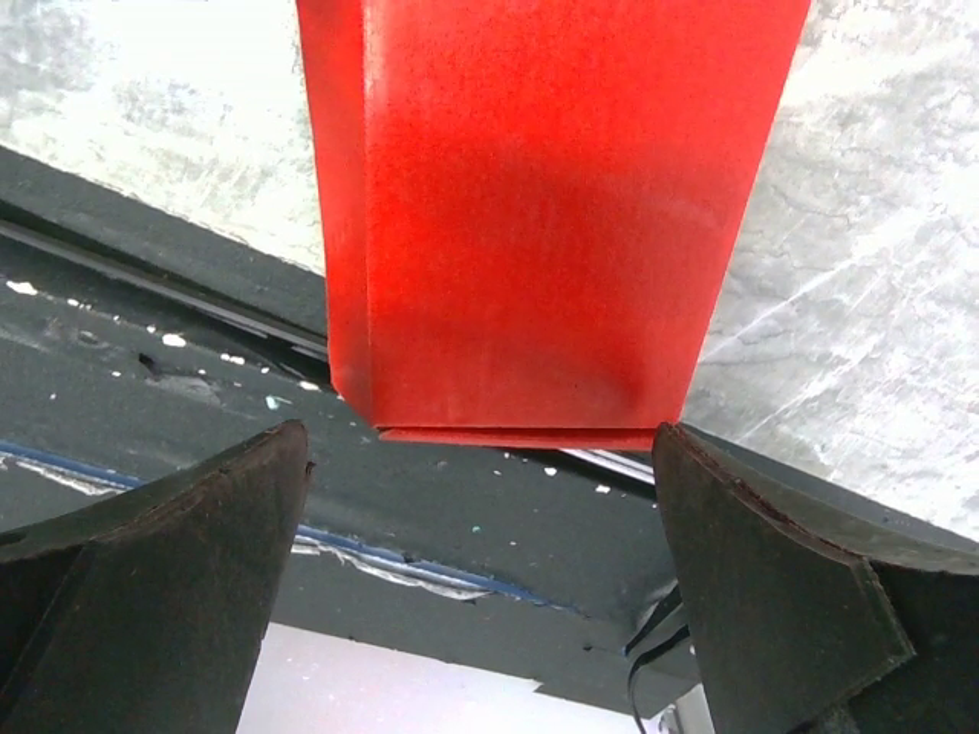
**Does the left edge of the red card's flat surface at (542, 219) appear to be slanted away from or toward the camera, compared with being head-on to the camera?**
toward

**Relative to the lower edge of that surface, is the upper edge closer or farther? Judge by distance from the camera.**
closer

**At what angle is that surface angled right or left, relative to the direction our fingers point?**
7 degrees right

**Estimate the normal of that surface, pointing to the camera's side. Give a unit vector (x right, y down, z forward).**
(0.09, 0.53, -0.84)

